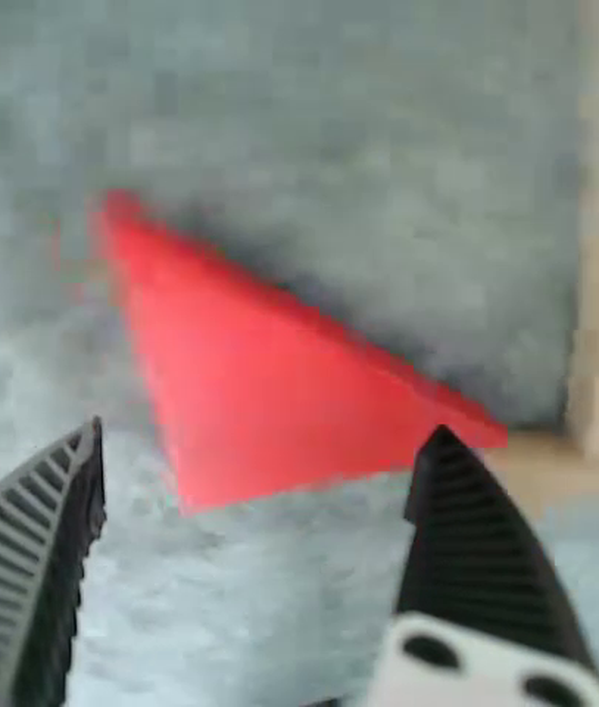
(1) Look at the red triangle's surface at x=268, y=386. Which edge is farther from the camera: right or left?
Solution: The right edge
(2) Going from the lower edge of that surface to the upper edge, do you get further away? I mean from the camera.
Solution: No
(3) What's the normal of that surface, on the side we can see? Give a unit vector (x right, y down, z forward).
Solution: [0.25, 0.60, -0.76]
